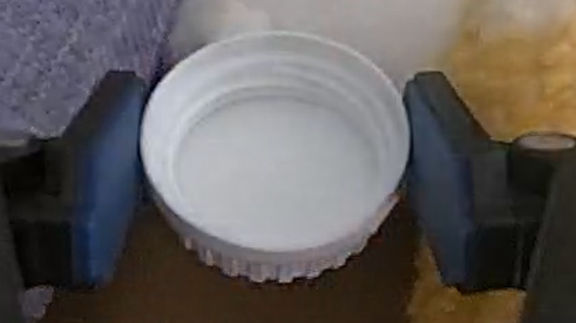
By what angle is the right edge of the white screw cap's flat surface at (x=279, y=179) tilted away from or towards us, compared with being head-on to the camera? 0°
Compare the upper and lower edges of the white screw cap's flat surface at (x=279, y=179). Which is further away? Upper
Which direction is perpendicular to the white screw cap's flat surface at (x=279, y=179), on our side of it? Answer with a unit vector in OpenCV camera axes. (0.00, -0.53, -0.85)
